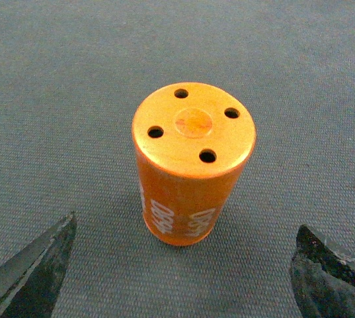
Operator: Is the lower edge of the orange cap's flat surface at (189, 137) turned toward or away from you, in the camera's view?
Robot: Toward.
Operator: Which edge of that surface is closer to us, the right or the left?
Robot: Left.
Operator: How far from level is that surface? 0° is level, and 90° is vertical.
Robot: 5°.
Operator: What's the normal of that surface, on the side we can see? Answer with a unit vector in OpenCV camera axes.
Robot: [0.14, -0.54, -0.83]
